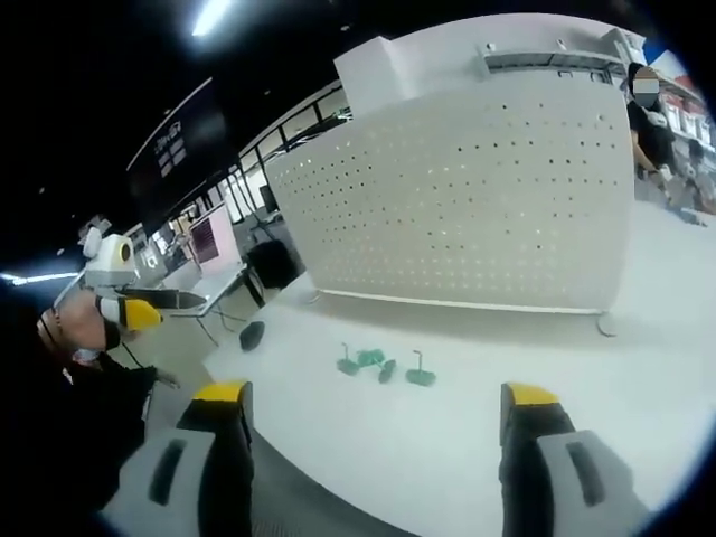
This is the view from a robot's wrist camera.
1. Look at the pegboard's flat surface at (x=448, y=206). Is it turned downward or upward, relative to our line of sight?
Down
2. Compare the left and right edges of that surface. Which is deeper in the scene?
Left
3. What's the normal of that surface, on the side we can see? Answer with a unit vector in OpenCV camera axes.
x=-0.54, y=0.53, z=-0.66
